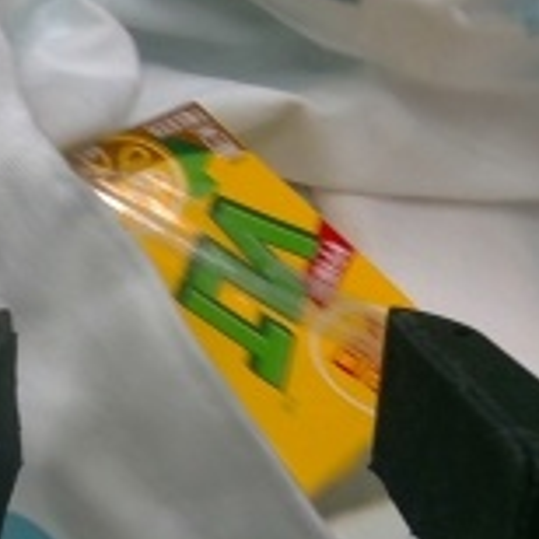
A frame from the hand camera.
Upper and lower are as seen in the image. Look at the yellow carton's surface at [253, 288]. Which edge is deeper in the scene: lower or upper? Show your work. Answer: Normal (right, down, forward): (0.34, -0.62, -0.71)
Result: Upper
